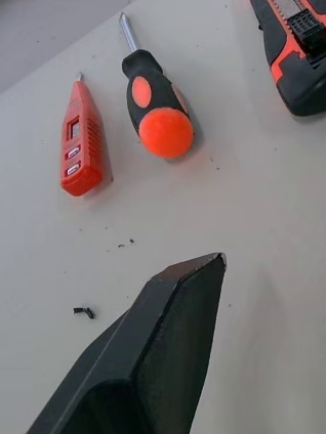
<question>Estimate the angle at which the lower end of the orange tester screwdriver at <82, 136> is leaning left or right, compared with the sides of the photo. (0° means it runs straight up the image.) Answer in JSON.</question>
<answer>{"direction": "none", "degrees": 0}</answer>
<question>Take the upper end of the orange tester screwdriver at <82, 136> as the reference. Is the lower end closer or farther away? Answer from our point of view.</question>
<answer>closer</answer>
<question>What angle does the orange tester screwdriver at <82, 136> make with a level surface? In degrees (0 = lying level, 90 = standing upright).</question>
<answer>1 degree</answer>
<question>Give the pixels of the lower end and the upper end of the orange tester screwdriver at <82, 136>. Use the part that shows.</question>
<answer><82, 196> and <83, 73></answer>
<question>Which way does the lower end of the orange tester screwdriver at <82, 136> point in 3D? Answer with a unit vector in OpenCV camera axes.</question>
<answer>(0.10, 0.69, -0.72)</answer>
